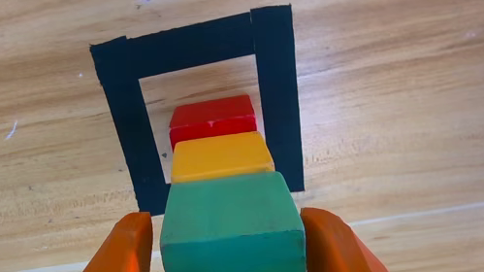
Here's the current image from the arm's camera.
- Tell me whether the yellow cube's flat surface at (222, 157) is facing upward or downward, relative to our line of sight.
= Upward
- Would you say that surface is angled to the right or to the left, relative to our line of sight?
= To the left
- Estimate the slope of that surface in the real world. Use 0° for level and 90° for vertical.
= 85°
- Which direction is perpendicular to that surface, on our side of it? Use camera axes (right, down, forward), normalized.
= (-0.08, -0.91, -0.40)
